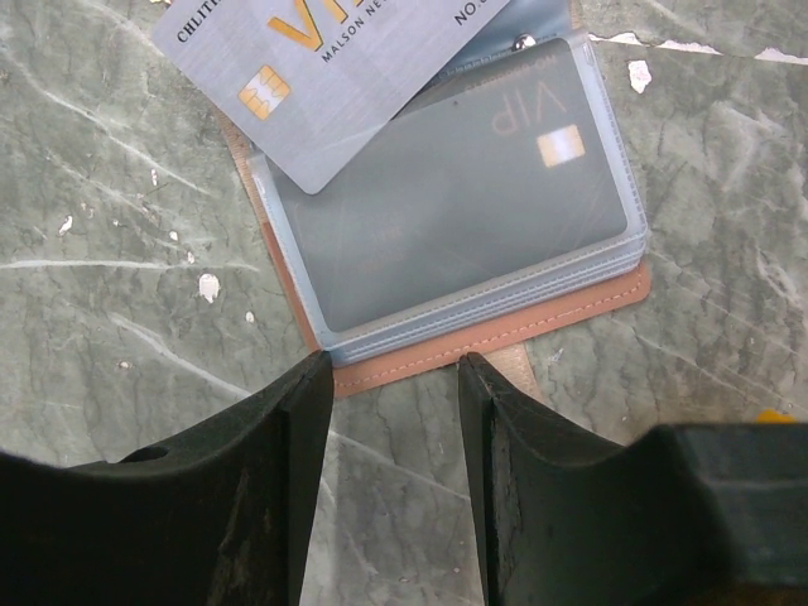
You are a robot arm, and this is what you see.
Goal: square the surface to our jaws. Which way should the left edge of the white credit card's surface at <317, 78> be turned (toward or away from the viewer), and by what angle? turn it away from the viewer by 7 deg
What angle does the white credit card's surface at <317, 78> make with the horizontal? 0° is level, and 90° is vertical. 16 deg
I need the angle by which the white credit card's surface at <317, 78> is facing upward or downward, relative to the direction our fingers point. upward by 27 deg
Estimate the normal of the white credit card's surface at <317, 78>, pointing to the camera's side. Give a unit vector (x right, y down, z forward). [0.10, 0.41, -0.91]
